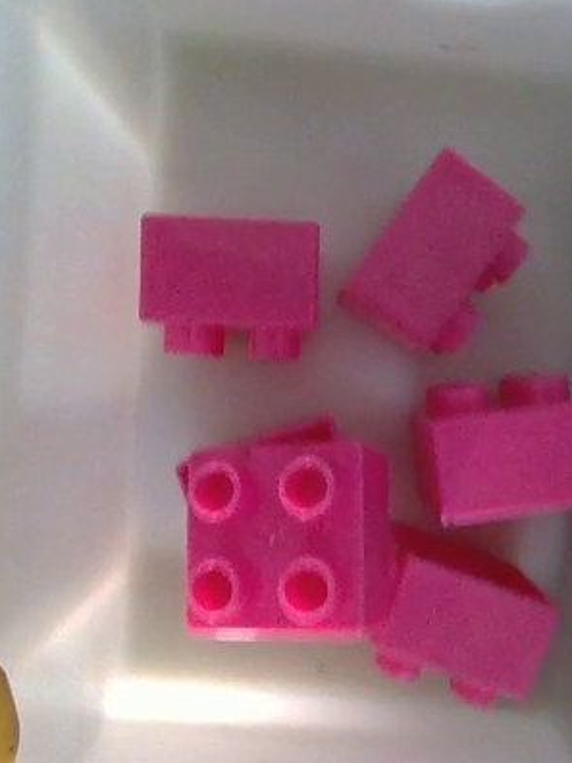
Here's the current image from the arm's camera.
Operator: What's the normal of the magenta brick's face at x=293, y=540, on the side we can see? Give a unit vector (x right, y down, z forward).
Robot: (-0.17, -0.10, -0.98)
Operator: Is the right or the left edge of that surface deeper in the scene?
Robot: Left.
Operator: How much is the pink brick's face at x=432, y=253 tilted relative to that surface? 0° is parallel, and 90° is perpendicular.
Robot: 10°.
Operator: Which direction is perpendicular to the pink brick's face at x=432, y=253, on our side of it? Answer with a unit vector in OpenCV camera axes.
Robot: (-0.05, 0.01, -1.00)
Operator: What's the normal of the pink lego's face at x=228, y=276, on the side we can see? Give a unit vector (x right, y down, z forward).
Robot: (-0.05, 0.00, -1.00)
